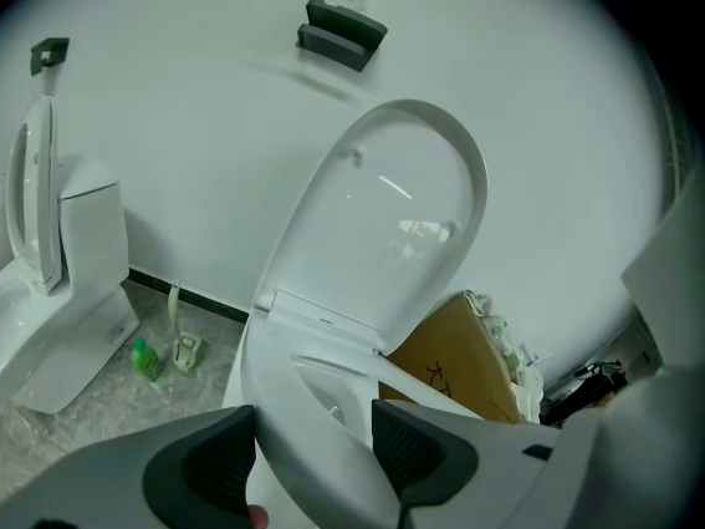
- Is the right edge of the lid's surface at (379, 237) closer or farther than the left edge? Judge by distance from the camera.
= farther
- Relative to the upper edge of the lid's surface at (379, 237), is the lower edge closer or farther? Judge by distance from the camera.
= farther
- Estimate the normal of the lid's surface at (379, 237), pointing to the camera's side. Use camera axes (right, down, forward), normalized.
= (0.19, 0.36, -0.92)
